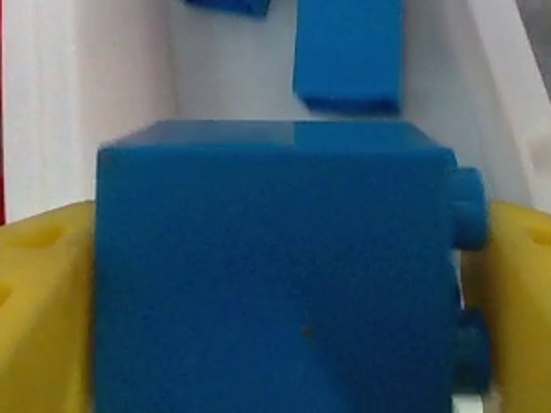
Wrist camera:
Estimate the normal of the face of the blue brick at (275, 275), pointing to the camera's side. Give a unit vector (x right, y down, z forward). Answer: (-0.05, 0.26, -0.97)
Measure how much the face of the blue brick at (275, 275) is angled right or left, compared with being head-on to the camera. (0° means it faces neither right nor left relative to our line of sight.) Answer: Left by 3°.
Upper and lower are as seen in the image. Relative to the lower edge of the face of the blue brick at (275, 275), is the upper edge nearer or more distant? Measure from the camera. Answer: Nearer.
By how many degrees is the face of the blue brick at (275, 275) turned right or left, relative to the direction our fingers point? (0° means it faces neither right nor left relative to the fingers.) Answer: Left by 2°.
